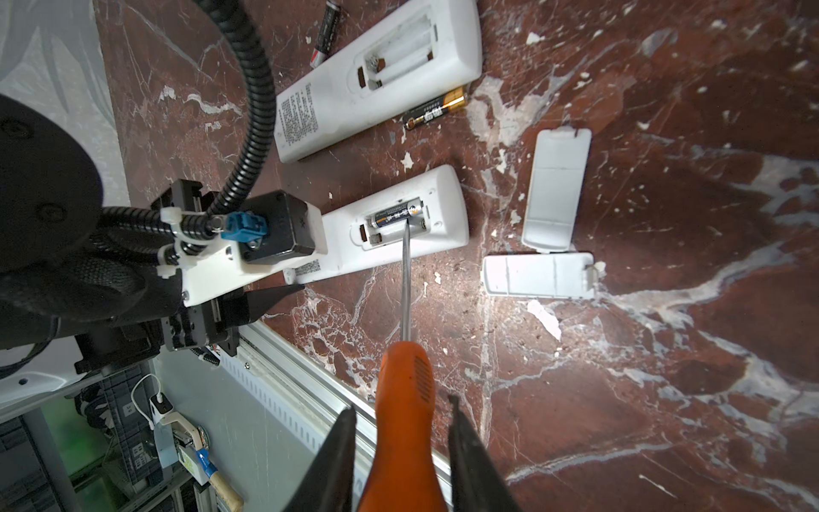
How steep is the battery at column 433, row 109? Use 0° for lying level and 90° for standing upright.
2 degrees
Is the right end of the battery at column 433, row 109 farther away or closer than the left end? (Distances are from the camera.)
Closer
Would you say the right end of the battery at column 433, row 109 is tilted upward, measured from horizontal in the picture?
Yes
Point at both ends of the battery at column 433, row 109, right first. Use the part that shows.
column 465, row 94 and column 403, row 123
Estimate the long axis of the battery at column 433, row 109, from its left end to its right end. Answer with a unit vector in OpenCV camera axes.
(0.81, -0.09, -0.58)
